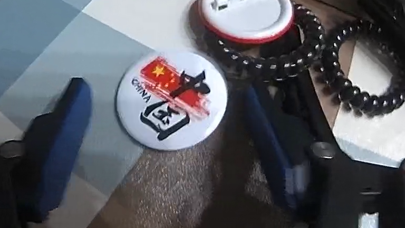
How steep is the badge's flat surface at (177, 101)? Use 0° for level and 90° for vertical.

8 degrees

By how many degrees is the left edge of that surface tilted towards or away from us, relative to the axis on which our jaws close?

away by 8 degrees

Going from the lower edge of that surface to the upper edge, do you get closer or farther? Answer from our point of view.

farther

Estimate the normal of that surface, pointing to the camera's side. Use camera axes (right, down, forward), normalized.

(-0.04, -0.30, -0.95)

